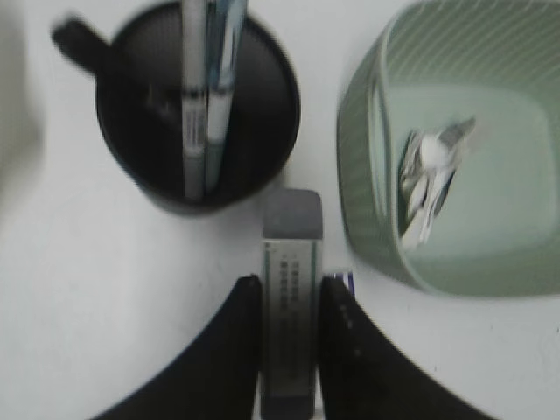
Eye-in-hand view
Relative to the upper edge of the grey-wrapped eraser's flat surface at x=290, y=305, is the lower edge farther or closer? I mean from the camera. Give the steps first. Normal (right, down, forward): [0.07, 0.24, -0.97]
Result: Farther.
